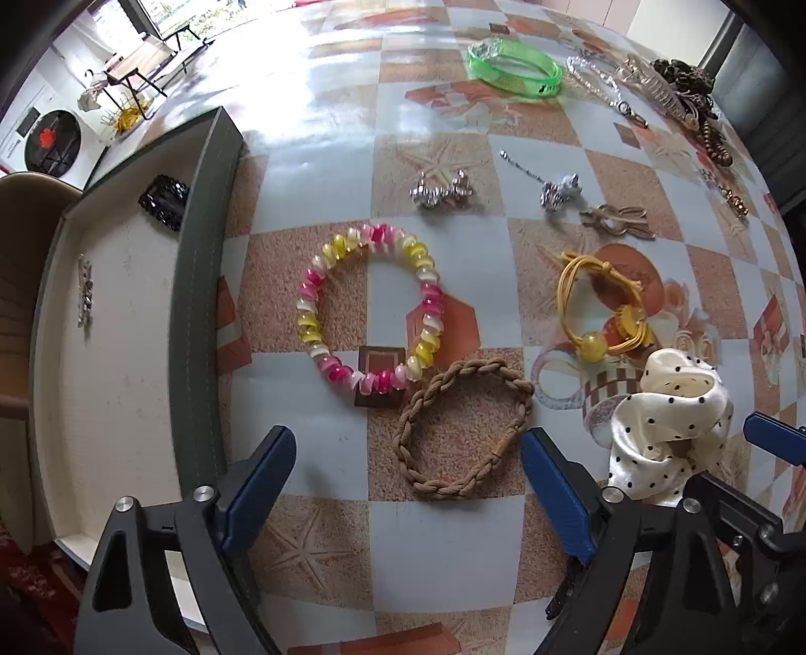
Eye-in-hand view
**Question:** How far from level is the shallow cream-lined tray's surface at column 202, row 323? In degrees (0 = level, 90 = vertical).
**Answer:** 88°

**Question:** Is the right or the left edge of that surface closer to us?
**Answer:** the left edge

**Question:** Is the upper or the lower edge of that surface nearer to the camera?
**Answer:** the lower edge

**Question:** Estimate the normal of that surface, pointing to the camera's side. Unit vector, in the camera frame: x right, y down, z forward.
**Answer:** [0.99, -0.13, 0.00]

